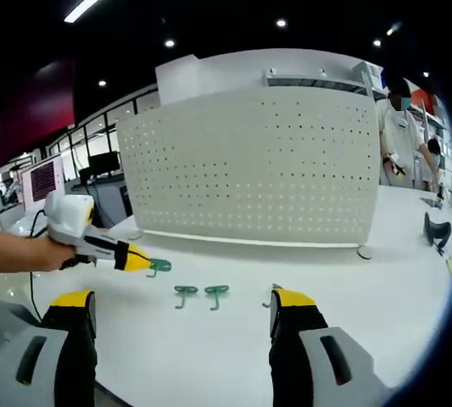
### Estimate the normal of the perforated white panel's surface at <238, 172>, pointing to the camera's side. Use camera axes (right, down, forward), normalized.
[-0.24, 0.34, -0.91]

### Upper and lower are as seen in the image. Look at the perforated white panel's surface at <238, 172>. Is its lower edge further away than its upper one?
Yes

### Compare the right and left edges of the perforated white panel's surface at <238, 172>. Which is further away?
The left edge

